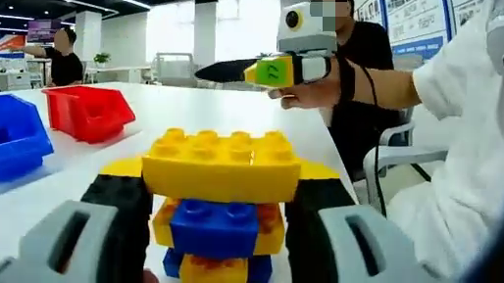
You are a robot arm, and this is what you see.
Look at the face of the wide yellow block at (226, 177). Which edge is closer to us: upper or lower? the upper edge
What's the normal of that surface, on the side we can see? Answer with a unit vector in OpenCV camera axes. (0.07, 0.38, -0.92)
